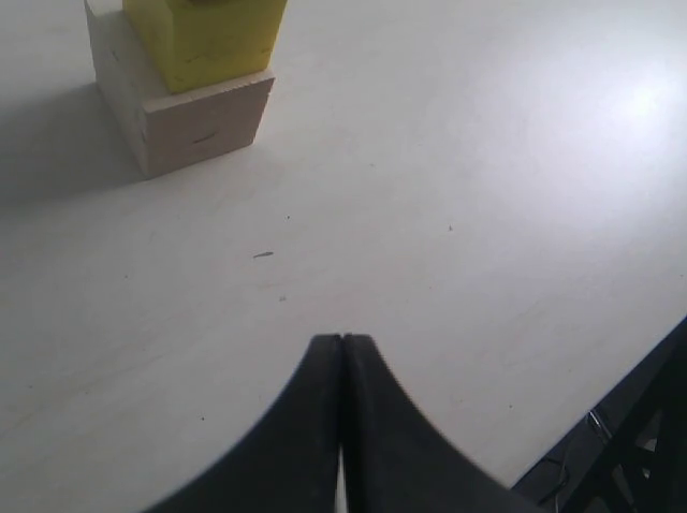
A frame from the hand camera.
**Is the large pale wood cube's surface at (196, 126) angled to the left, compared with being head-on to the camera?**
no

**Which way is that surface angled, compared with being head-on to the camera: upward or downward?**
down

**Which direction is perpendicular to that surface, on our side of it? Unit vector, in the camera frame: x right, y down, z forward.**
(0.50, 0.86, -0.12)

